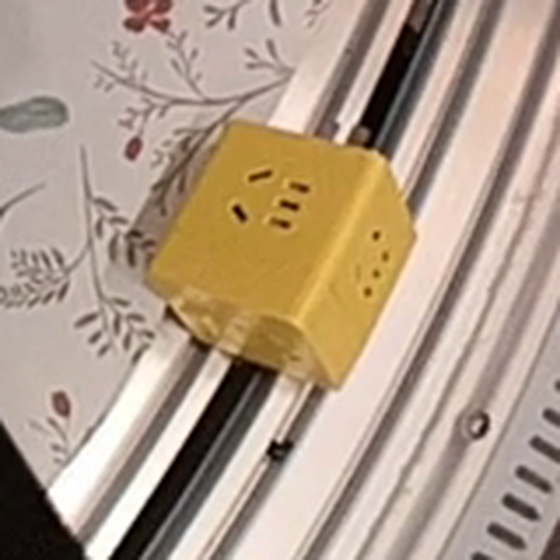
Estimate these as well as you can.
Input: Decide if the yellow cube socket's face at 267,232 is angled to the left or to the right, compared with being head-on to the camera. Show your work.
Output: Normal (right, down, forward): (-0.28, -0.42, -0.86)
Result: left
